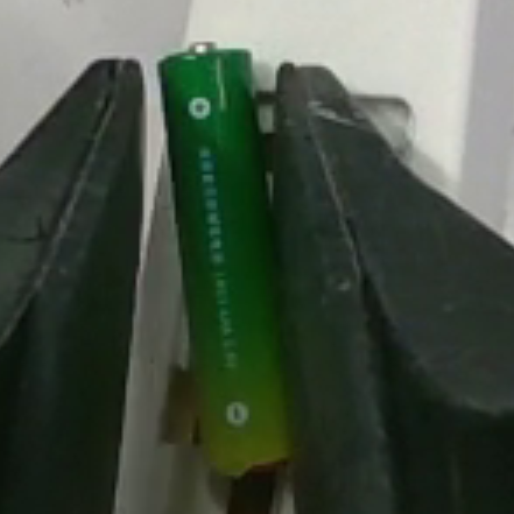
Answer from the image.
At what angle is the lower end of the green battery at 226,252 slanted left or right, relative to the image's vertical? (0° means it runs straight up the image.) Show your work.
Ends: lower 251,472; upper 202,46
Result: Right by 6°.

